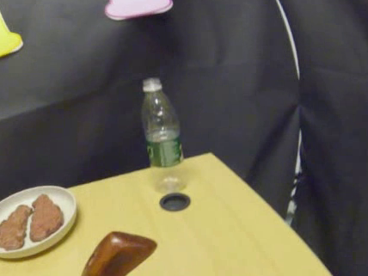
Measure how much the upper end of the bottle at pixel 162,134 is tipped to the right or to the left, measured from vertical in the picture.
9 degrees left
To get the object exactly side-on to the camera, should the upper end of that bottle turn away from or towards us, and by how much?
Turn it 11 degrees away from us
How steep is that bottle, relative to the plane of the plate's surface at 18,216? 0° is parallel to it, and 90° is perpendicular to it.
76 degrees
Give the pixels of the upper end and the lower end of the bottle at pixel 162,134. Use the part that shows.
151,78 and 169,192
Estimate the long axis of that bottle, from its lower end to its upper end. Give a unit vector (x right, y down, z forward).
(-0.10, -0.98, -0.20)
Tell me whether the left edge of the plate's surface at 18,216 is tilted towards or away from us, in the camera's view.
Away
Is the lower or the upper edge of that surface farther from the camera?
Upper
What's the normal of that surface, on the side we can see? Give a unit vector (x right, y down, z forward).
(-0.14, -0.90, -0.42)
